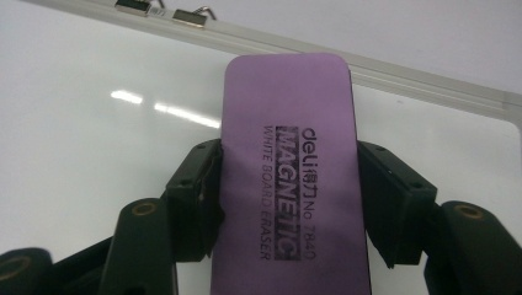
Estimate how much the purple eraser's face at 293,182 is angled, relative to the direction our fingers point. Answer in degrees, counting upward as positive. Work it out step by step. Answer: Normal (right, down, forward): [-0.07, -0.24, -0.97]
Fingers: [-0.01, -0.31, 0.95]
Result: 32
